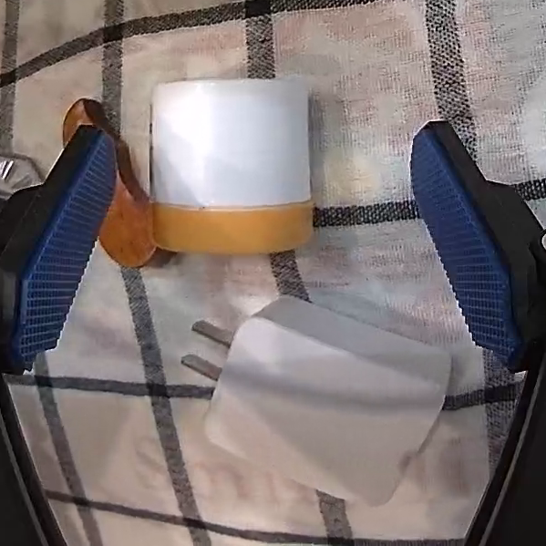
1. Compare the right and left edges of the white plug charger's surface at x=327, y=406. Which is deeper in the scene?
left
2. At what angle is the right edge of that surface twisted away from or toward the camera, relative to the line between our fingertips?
toward by 23 degrees
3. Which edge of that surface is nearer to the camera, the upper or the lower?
upper
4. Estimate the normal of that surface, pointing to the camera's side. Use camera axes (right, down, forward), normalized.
[-0.37, 0.23, -0.90]
